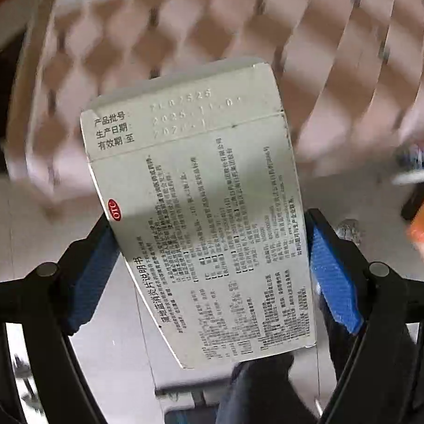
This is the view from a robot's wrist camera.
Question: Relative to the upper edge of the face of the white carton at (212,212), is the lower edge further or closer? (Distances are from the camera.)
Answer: Further

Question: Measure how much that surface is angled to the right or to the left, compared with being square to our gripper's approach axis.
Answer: 0°

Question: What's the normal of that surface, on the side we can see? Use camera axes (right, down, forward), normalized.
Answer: x=0.01, y=0.42, z=-0.91

